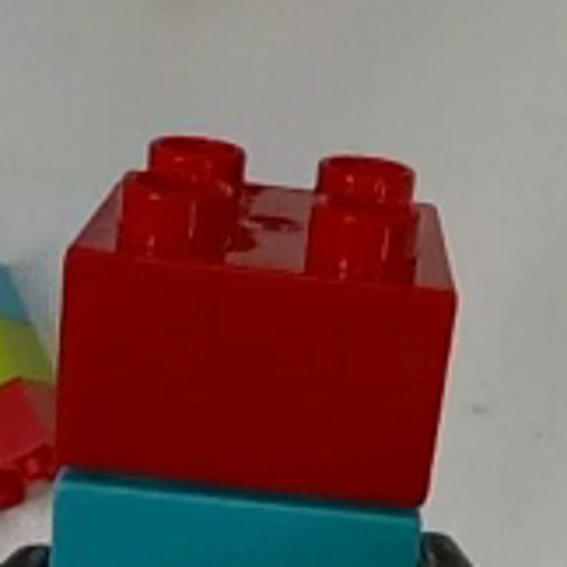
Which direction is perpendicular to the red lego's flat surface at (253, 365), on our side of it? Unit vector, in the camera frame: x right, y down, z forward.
x=-0.03, y=0.20, z=-0.98
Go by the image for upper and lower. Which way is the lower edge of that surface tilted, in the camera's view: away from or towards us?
Away from us
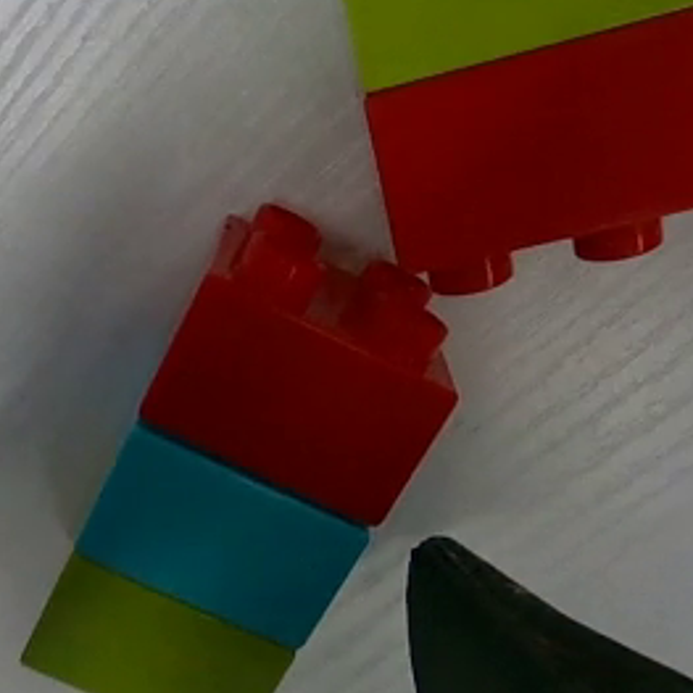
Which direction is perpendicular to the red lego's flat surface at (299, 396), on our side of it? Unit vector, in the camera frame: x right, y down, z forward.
x=0.03, y=0.30, z=-0.95
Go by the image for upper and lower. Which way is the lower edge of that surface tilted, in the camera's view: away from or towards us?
Away from us
